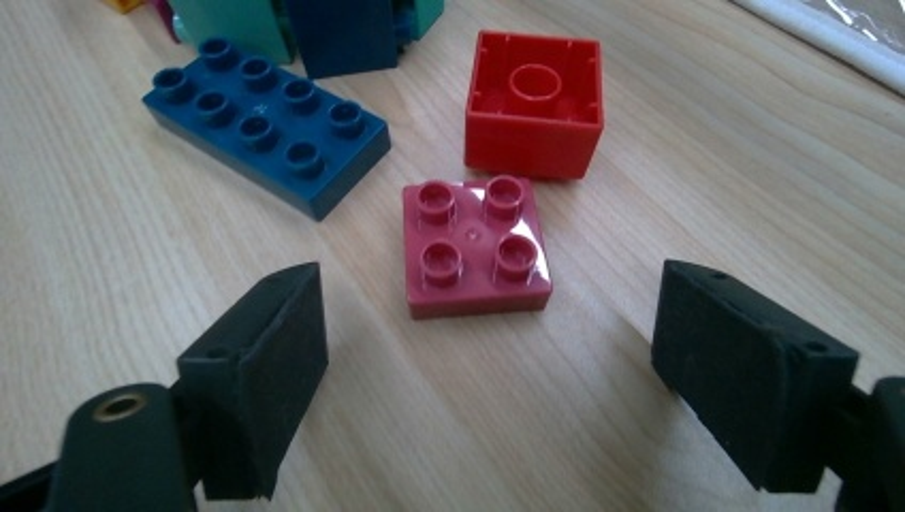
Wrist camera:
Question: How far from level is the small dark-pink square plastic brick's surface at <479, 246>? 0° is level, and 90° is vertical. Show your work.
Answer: Normal (right, down, forward): (0.00, -0.46, -0.89)
Up: (0.01, -0.48, -0.88)
Result: 2°

